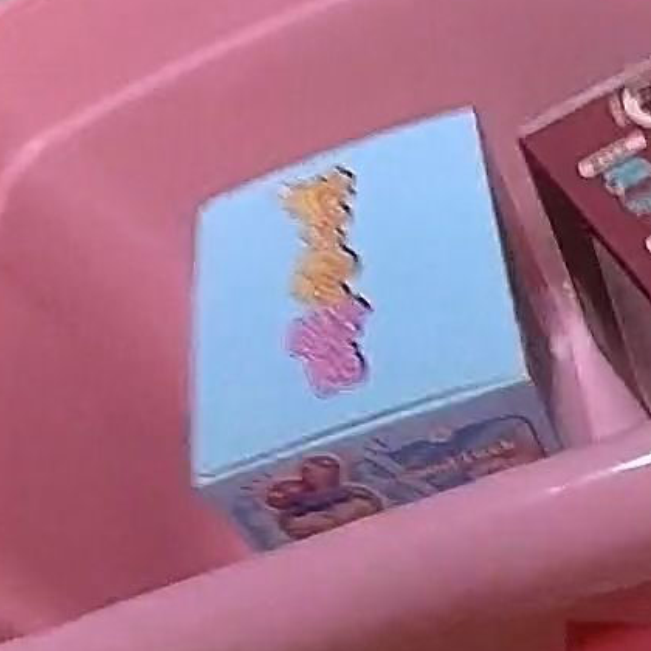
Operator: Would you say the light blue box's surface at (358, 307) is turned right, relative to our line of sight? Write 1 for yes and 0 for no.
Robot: 0
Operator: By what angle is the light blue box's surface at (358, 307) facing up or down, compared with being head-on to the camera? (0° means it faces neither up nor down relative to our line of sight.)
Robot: 39 degrees up
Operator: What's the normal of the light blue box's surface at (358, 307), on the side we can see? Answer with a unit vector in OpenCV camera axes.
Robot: x=-0.39, y=-0.57, z=-0.72
